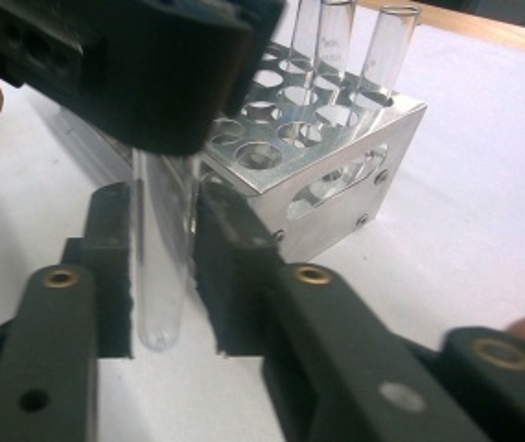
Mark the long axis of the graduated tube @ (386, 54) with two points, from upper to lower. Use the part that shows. (403, 5) and (371, 98)
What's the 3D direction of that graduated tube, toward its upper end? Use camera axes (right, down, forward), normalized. (0.12, -0.70, -0.70)
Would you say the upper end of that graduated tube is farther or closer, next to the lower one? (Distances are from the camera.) Closer
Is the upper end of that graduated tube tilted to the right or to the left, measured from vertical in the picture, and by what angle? Right by 19 degrees
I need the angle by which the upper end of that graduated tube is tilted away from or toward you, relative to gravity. Away by 1 degree
